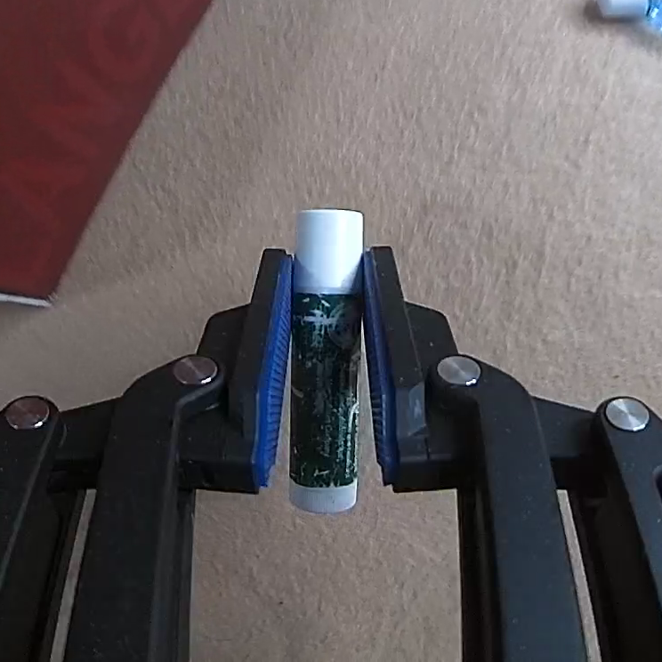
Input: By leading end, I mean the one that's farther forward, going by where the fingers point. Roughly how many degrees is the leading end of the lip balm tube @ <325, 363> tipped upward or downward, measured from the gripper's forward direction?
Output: 58° upward
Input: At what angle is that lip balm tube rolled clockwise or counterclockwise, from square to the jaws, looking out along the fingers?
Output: 0°
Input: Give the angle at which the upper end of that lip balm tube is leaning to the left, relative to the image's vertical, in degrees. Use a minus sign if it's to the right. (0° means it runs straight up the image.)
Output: 0
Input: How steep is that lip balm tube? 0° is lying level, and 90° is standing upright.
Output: 4°
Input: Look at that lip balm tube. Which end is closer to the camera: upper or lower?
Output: The upper end
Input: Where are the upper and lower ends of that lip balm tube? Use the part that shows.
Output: <326, 209> and <324, 514>
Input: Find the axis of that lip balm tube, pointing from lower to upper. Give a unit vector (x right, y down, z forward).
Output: x=0.01, y=-1.00, z=-0.08
